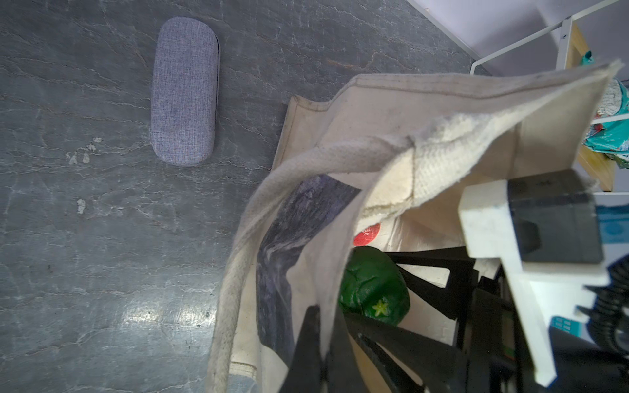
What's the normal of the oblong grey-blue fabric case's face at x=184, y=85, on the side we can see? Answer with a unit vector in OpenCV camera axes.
(0.20, -0.05, -0.98)

